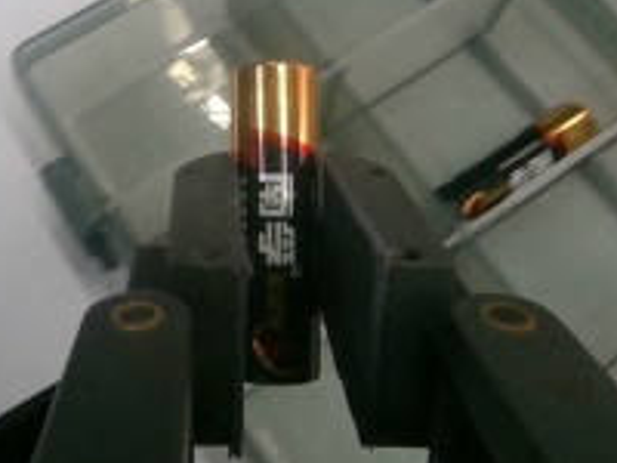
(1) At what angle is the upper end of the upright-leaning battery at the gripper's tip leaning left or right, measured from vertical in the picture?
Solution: left by 2 degrees
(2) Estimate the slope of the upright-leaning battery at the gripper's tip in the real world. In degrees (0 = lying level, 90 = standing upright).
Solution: 12 degrees
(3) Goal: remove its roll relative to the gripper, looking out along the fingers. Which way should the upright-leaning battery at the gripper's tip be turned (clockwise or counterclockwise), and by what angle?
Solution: turn it clockwise by 2 degrees
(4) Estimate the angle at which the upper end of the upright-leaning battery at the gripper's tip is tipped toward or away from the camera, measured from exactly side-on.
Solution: away from the camera by 3 degrees
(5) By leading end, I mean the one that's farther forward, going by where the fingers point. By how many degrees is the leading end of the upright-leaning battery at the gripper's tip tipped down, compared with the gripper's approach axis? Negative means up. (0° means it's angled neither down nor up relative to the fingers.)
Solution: -66
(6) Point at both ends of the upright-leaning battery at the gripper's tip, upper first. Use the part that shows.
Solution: x=275, y=62 and x=288, y=381
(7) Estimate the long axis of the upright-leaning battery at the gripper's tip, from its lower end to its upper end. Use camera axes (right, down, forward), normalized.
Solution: x=-0.04, y=-1.00, z=0.03
